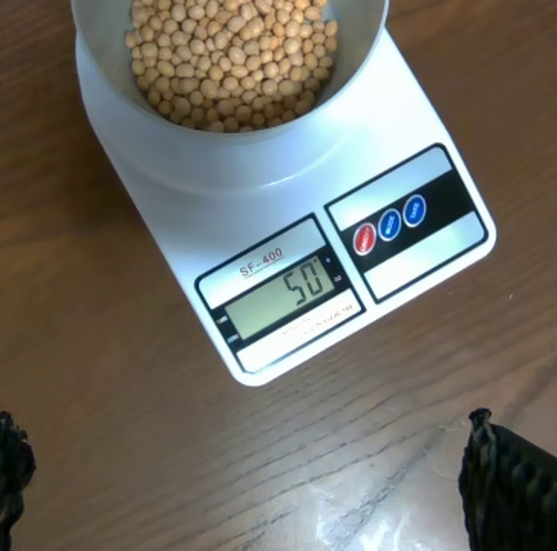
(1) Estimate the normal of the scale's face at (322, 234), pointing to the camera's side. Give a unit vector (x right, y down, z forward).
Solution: [0.12, 0.02, -0.99]
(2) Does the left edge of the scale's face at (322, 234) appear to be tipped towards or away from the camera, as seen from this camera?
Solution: Towards the camera
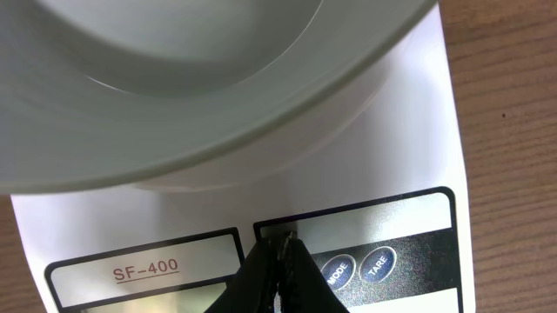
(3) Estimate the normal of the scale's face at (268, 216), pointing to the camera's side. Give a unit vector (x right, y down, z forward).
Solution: [0.01, 0.15, -0.99]
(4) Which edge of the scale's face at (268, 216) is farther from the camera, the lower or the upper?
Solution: The lower edge
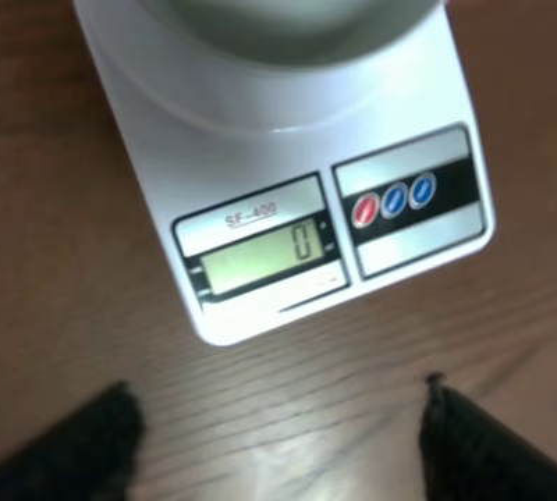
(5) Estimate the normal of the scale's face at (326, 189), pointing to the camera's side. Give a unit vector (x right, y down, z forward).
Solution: [0.19, 0.17, -0.97]
